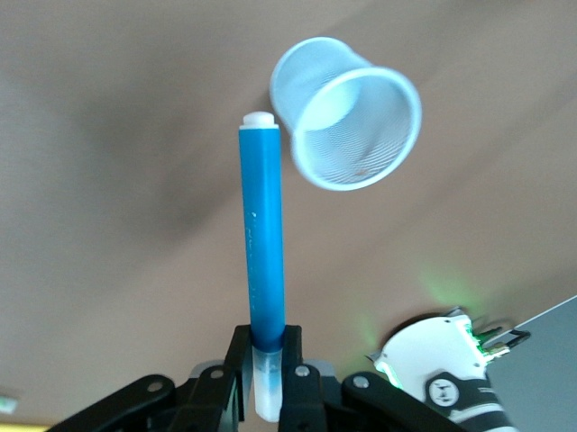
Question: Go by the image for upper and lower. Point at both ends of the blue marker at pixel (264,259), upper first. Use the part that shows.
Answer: (259,112) and (269,422)

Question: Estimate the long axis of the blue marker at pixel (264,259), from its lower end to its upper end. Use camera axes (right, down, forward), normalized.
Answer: [-0.01, -0.97, -0.23]

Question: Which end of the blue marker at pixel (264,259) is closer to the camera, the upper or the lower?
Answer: the upper end

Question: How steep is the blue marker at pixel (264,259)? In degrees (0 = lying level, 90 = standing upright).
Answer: 24 degrees

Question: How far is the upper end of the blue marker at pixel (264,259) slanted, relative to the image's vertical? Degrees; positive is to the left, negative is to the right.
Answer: 2

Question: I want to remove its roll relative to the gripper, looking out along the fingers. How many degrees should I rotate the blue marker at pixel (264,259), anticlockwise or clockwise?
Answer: 0 degrees

